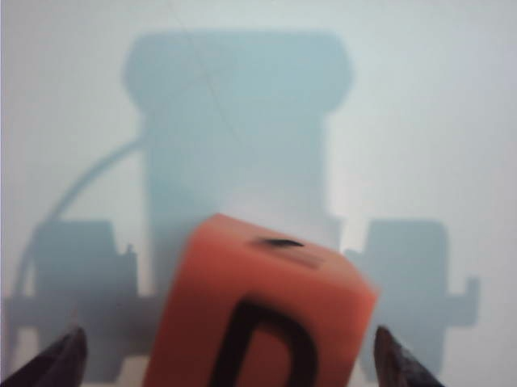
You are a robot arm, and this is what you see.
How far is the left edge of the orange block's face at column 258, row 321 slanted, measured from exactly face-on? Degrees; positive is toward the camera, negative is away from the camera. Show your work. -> Normal (right, down, forward): [-0.01, 0.06, -1.00]
Result: -1
